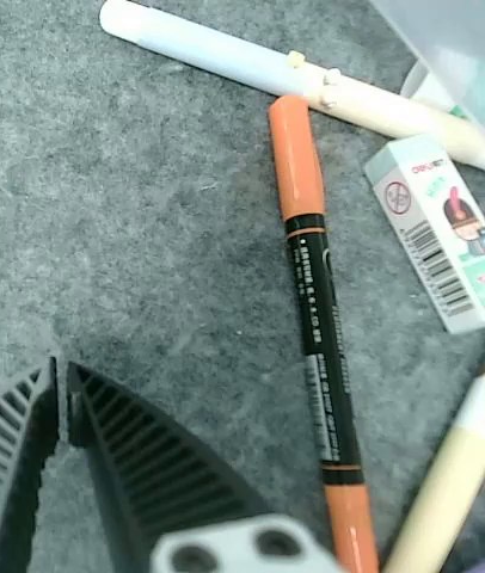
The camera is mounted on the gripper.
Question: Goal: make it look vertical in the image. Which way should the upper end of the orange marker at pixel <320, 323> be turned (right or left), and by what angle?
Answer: turn it 8° right

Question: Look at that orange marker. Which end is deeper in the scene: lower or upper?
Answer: the upper end

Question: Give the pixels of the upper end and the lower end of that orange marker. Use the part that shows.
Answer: <287, 95> and <355, 572>

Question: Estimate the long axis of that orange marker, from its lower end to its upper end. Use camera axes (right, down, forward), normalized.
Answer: (-0.11, -0.97, 0.21)

